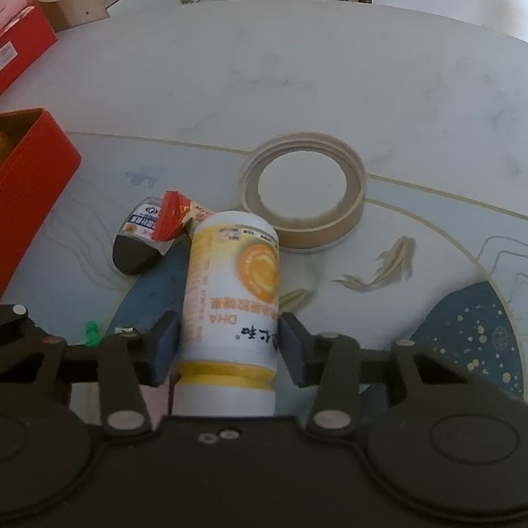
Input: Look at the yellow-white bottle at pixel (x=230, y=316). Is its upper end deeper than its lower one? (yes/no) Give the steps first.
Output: Ends: upper (x=236, y=210); lower (x=223, y=420)
Axis, lower to upper (right, down, forward): (0.02, -0.92, 0.39)
Result: Yes
